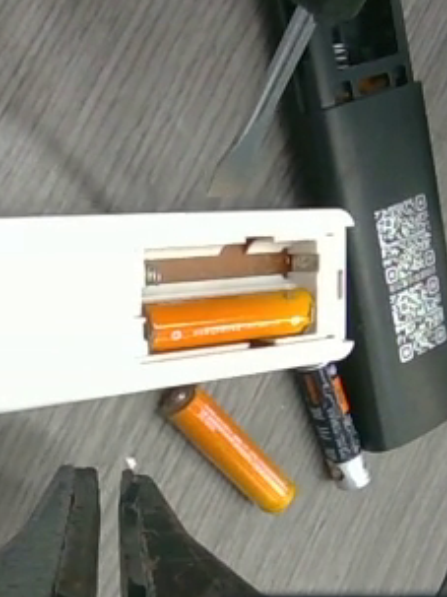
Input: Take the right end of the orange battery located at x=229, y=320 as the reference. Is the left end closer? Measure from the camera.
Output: yep
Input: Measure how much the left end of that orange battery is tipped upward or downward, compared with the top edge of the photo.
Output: 8° down
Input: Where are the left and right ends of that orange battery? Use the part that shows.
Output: x=148, y=332 and x=313, y=308
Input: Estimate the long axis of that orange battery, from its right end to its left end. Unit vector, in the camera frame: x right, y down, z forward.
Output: [-0.79, 0.10, -0.60]
